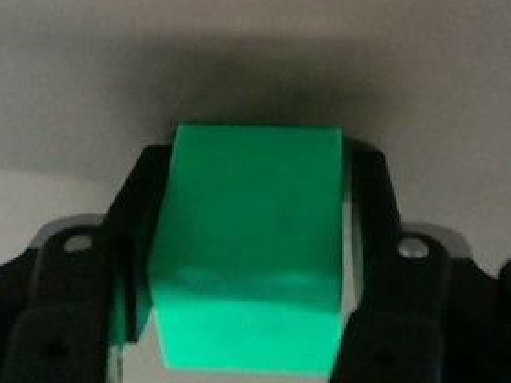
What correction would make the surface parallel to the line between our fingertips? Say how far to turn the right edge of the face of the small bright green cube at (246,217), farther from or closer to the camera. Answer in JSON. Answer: {"turn": "closer", "degrees": 2}
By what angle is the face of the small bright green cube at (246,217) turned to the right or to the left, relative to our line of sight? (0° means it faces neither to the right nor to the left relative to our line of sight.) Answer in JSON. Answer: {"direction": "left", "degrees": 3}
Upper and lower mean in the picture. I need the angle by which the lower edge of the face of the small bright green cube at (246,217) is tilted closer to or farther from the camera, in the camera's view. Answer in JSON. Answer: {"direction": "closer", "degrees": 28}
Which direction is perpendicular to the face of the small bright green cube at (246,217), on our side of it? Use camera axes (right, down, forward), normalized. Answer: x=-0.04, y=-0.49, z=-0.87
